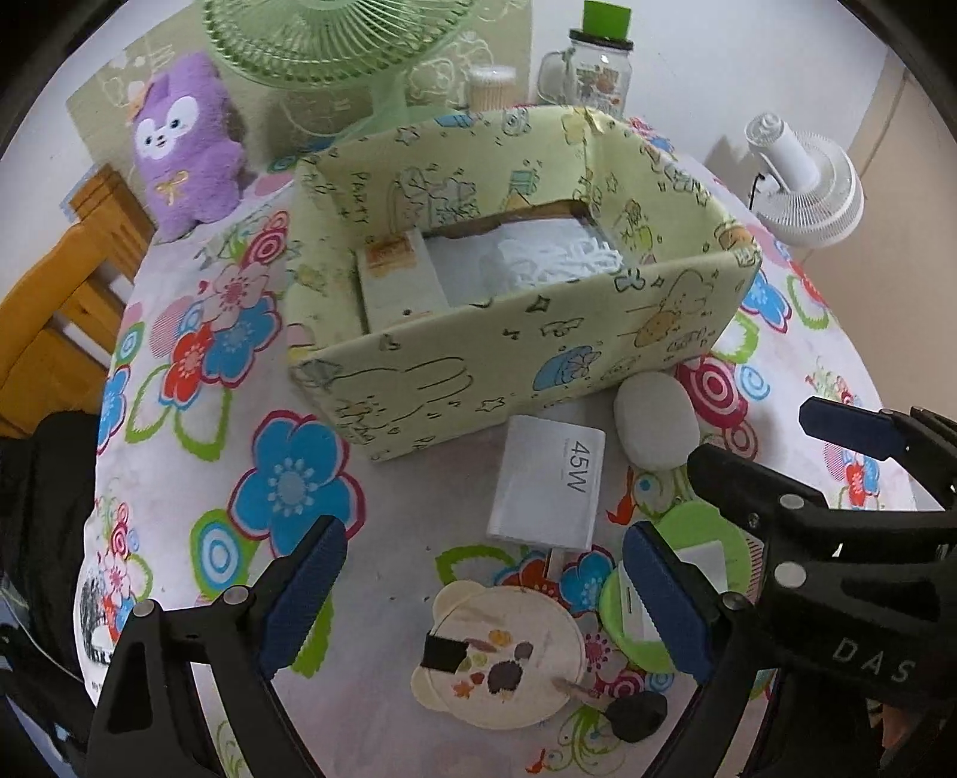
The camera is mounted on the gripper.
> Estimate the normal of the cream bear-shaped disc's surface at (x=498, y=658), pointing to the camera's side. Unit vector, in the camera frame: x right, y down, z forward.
[-0.01, -0.45, -0.89]
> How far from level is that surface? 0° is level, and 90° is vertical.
0°
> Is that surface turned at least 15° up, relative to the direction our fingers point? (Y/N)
Y
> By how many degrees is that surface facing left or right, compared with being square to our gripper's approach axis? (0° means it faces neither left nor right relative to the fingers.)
1° left
